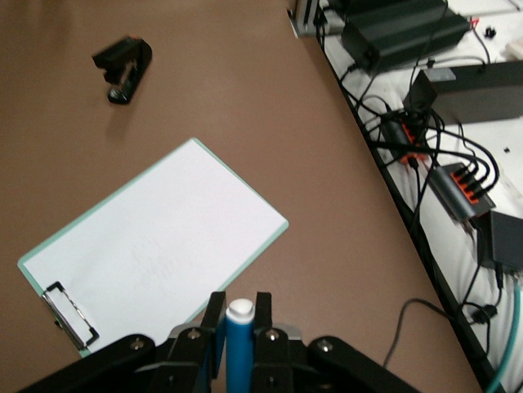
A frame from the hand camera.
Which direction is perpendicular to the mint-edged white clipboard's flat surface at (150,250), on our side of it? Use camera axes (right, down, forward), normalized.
(0.07, -0.48, -0.88)
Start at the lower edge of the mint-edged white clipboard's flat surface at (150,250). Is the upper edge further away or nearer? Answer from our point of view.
Further away
